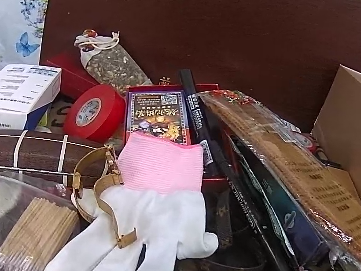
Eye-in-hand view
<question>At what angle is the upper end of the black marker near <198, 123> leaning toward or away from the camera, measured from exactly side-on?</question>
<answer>Away by 41 degrees.</answer>
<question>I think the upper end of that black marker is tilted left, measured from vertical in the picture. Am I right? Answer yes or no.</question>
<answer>Yes.</answer>
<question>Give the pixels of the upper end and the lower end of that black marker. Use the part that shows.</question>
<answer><182, 69> and <213, 177></answer>
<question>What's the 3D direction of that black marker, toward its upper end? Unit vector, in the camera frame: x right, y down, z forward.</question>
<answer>(-0.18, -0.77, 0.62)</answer>
